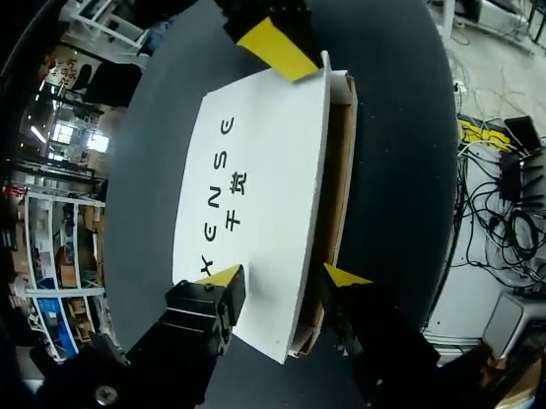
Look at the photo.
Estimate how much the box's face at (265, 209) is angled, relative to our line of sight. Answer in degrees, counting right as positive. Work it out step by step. Normal (right, down, forward): x=-0.59, y=-0.10, z=-0.80
Result: -38
